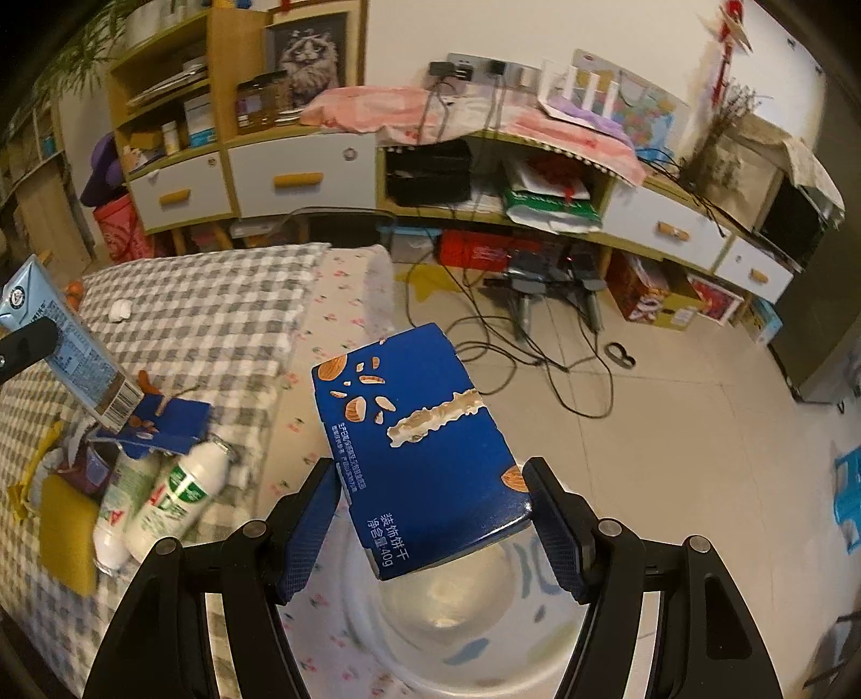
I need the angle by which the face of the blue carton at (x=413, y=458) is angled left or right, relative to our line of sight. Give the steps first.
Normal (right, down, forward): x=-0.06, y=-0.59, z=-0.80
Result: left by 6 deg

